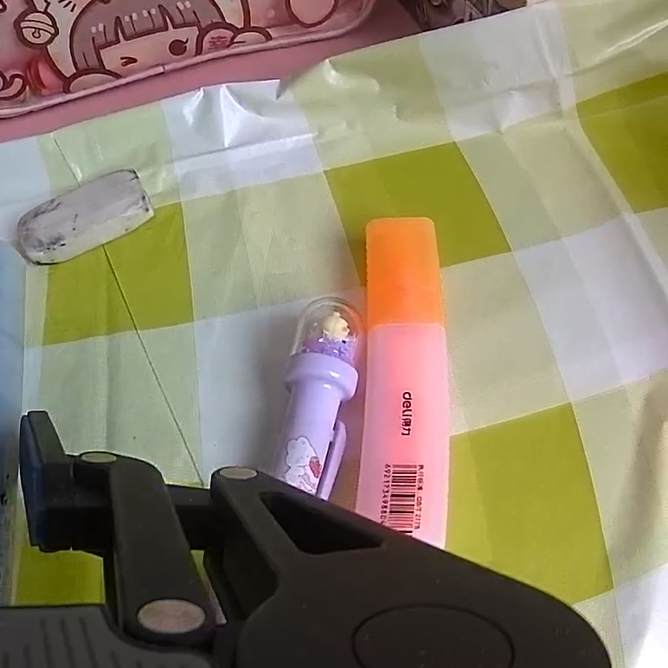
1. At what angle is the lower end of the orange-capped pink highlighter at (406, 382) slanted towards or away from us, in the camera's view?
31° towards
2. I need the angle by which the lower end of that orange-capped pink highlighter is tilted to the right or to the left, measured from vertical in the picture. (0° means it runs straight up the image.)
1° right
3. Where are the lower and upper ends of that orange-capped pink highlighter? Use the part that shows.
(399, 547) and (394, 217)
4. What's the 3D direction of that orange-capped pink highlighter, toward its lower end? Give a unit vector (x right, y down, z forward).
[-0.01, 0.84, -0.55]
